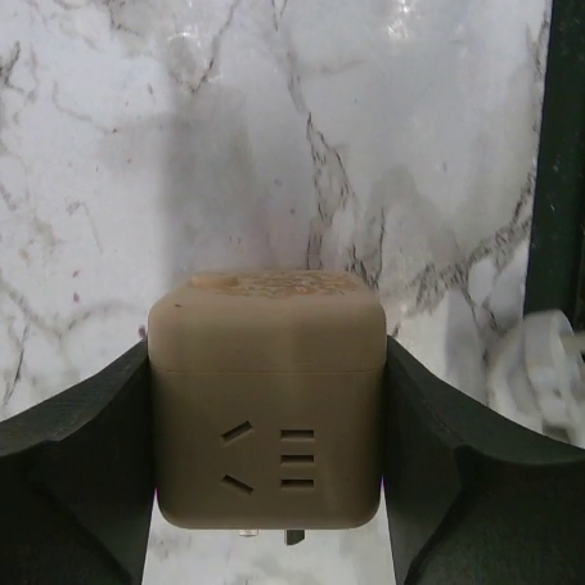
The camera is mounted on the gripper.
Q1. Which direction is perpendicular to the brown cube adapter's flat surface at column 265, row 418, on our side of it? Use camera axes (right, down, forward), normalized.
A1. x=-0.01, y=0.18, z=-0.98

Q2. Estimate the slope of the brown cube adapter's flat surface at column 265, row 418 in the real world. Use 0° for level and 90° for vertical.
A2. 3 deg

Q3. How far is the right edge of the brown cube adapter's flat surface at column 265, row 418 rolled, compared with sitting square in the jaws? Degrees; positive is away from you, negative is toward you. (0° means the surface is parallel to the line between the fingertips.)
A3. 0

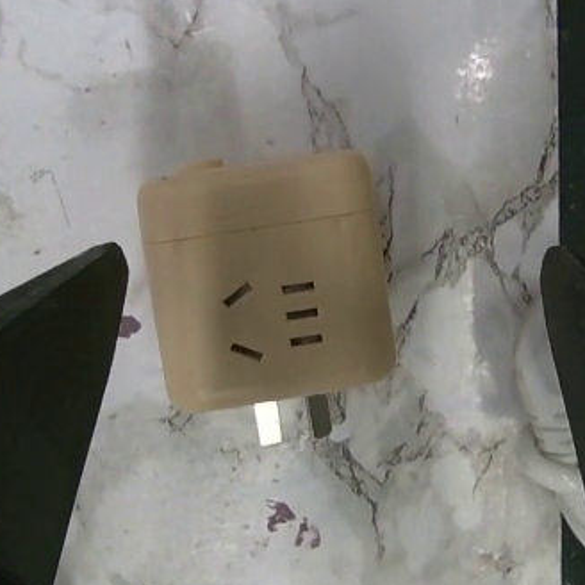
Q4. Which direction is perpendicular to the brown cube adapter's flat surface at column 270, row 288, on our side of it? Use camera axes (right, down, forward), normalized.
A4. x=-0.02, y=0.21, z=-0.98

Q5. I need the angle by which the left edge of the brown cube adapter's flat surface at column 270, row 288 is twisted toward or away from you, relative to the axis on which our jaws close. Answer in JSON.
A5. {"direction": "toward", "degrees": 5}

